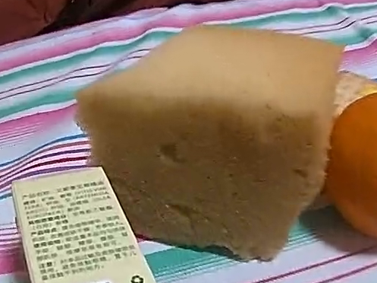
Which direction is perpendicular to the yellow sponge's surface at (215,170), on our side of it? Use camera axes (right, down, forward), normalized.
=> [-0.27, 0.45, -0.85]
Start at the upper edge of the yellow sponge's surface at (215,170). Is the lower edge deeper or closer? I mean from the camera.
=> Deeper
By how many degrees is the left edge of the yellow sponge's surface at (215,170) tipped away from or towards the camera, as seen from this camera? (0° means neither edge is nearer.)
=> 15 degrees away
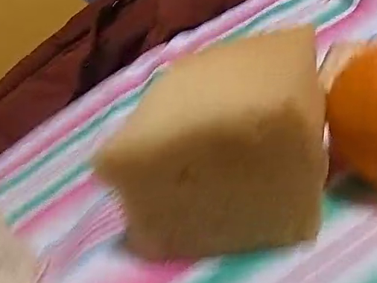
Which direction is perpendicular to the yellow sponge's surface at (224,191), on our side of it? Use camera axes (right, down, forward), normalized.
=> [-0.20, 0.51, -0.83]
